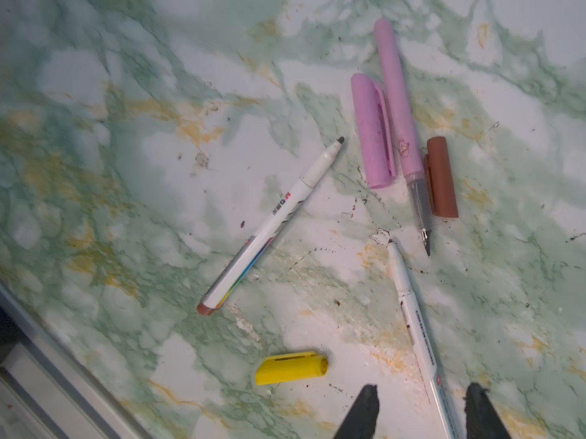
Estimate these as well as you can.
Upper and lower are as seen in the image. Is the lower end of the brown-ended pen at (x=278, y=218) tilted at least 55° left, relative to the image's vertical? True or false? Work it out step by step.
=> Ends: lower (x=202, y=314); upper (x=342, y=137)
Result: False
